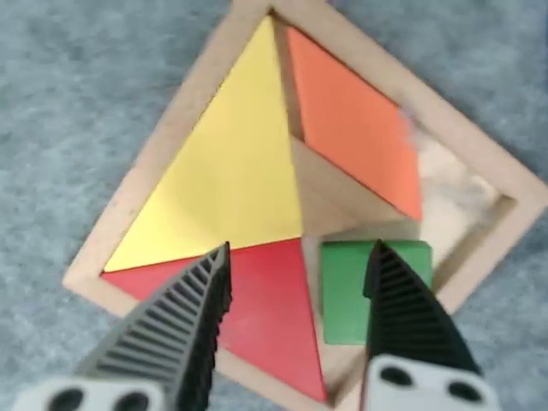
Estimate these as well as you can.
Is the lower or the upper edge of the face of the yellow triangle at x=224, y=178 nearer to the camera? The upper edge
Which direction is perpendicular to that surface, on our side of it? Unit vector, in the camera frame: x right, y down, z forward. (0.03, 0.27, -0.96)
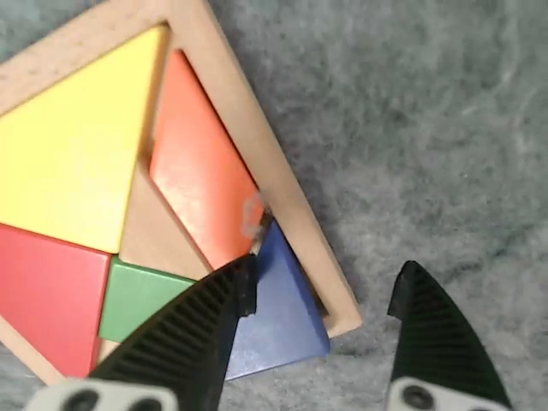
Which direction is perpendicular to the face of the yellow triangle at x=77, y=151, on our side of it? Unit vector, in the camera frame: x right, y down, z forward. (-0.06, 0.43, -0.90)
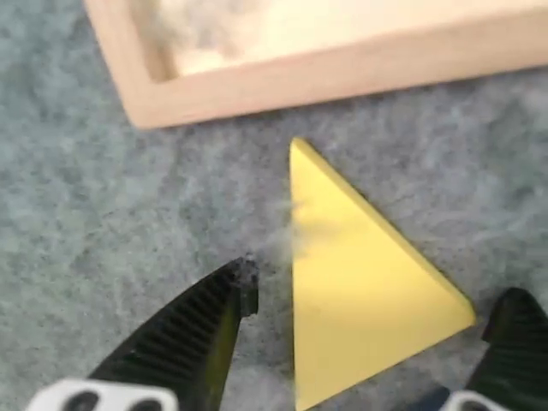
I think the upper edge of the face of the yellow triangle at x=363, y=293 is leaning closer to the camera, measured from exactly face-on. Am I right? Yes
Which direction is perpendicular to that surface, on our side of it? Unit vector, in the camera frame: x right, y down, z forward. (-0.21, 0.42, -0.88)
